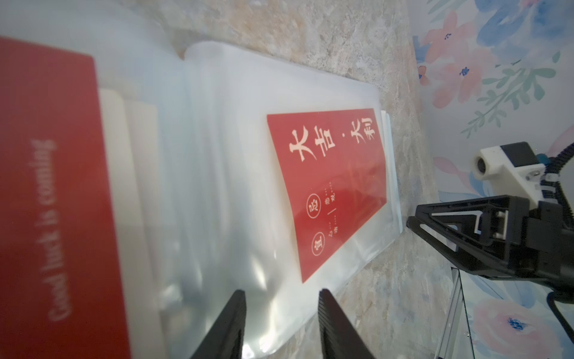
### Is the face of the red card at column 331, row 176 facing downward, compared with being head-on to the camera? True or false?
False

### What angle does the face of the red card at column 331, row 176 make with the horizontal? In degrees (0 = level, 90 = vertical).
3°

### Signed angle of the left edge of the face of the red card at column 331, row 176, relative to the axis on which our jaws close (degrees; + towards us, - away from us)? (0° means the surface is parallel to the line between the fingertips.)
43

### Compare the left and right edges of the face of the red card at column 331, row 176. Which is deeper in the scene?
Right

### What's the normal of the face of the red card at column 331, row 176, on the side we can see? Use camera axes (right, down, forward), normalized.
[0.69, -0.07, -0.72]

